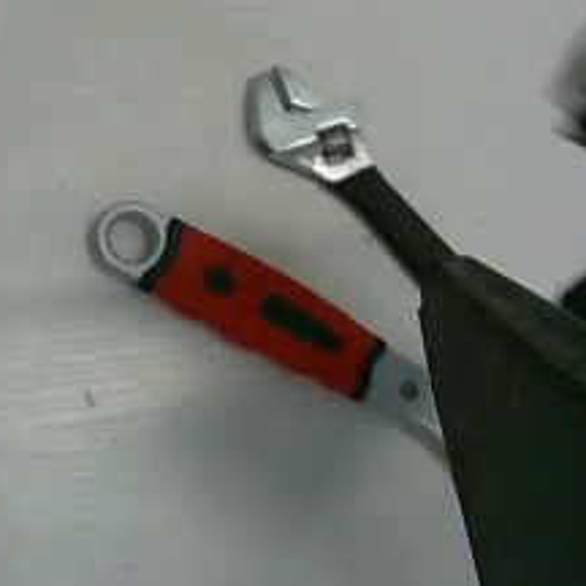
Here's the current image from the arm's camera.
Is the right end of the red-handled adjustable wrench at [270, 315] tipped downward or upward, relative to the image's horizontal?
Down
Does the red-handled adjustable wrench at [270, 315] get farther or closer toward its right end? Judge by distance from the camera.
Farther
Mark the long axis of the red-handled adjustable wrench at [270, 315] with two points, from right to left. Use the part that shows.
[455, 416] and [95, 220]
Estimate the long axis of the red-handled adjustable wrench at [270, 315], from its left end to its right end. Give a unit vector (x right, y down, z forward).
(0.85, 0.46, 0.26)
